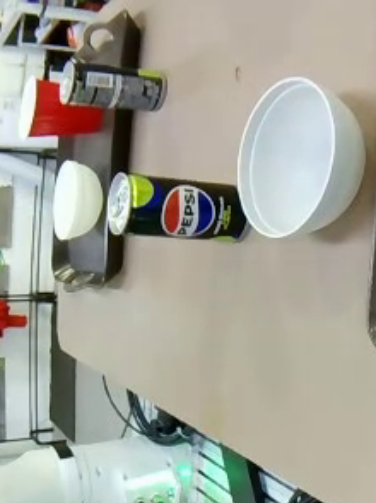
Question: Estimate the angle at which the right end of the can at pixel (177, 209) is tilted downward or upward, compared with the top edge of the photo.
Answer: 7 degrees downward

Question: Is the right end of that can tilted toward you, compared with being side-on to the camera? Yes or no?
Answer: No

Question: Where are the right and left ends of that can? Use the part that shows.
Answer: (248, 218) and (107, 202)

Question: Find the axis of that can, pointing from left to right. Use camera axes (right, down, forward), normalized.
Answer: x=0.90, y=0.09, z=0.42

